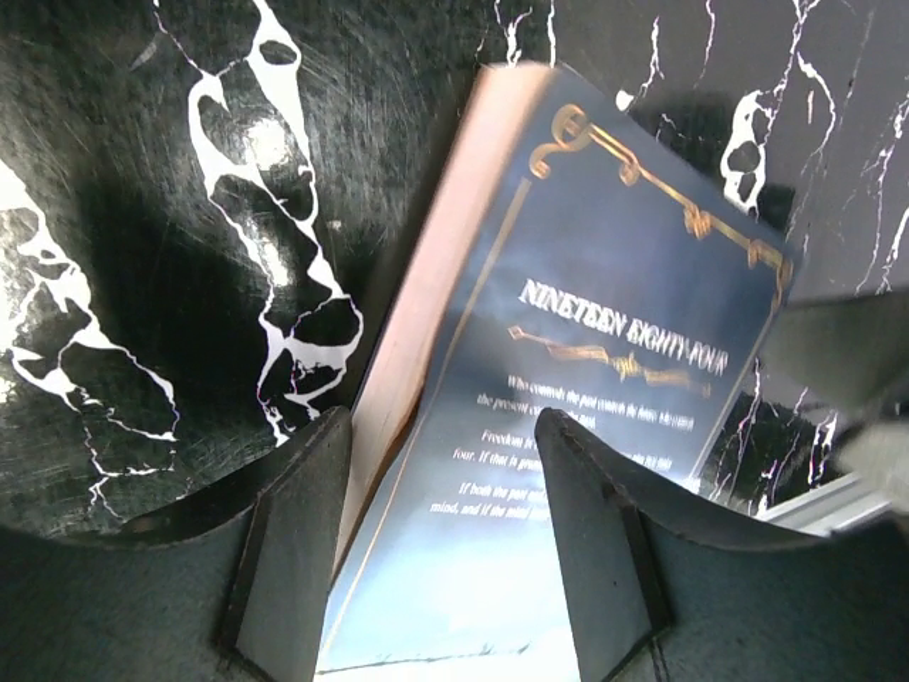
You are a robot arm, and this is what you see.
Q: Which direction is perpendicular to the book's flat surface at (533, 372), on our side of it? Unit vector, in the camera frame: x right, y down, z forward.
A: x=0.49, y=0.36, z=-0.79
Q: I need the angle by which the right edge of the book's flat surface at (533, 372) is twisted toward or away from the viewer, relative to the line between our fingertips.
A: away by 30°
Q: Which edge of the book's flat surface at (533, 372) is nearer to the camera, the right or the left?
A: left
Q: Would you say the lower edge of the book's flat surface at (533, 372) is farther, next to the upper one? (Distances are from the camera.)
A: yes
